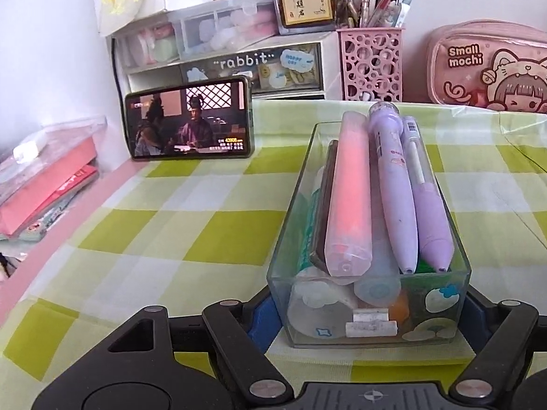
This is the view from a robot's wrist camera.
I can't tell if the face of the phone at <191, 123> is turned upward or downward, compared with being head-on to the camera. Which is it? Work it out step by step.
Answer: Normal (right, down, forward): x=-0.37, y=0.34, z=-0.87
Result: Down.
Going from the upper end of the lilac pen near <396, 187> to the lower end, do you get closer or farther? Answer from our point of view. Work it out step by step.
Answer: Ends: lower <407, 273>; upper <383, 100>
Axis, upper to lower (right, down, forward): x=-0.18, y=0.64, z=-0.75
Result: Closer.
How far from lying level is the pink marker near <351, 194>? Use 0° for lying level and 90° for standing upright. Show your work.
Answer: Ends: lower <346, 277>; upper <358, 111>
Axis, upper to lower (right, down, forward): x=-0.22, y=0.60, z=-0.77
Up: x=-0.19, y=-0.84, z=-0.52
Result: 4 deg.
